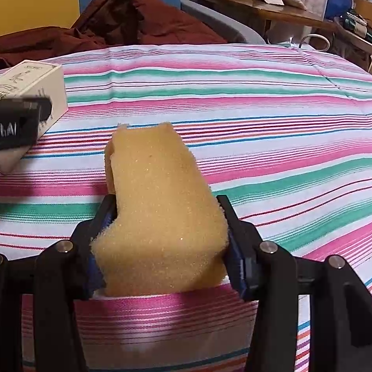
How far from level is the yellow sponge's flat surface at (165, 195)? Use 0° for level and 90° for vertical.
4 deg
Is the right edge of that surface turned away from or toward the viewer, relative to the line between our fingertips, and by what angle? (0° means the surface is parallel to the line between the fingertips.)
5 deg away
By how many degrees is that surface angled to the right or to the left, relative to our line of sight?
6 deg right
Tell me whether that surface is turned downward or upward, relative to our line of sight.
up
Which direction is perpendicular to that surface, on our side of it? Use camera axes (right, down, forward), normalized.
x=0.15, y=-0.58, z=-0.80
